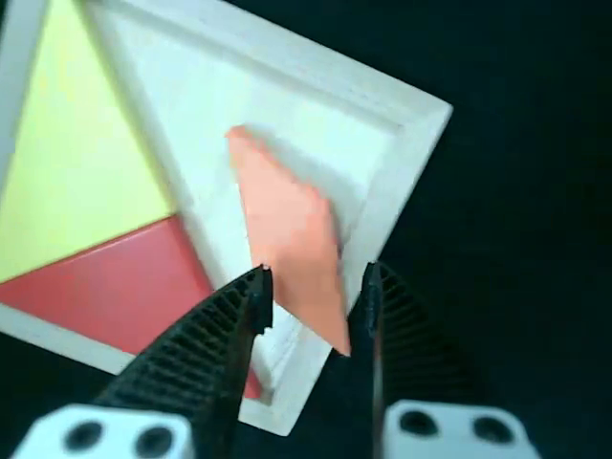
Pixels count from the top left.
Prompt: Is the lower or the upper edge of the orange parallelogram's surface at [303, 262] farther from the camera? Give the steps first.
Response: Normal (right, down, forward): (-0.06, 0.25, -0.97)
Result: The lower edge.

